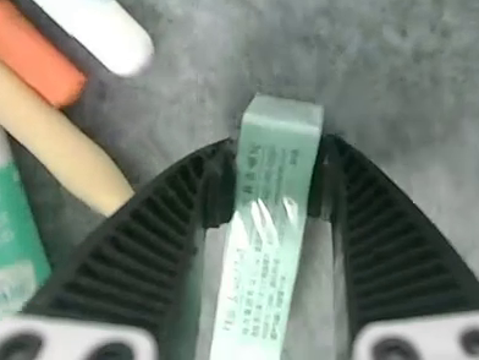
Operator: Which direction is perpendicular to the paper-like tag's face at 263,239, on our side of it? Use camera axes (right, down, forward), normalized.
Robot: [-0.17, 0.41, -0.90]
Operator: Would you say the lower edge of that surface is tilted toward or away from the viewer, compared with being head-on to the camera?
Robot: Away from the viewer
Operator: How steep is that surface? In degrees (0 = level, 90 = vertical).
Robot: 4 degrees
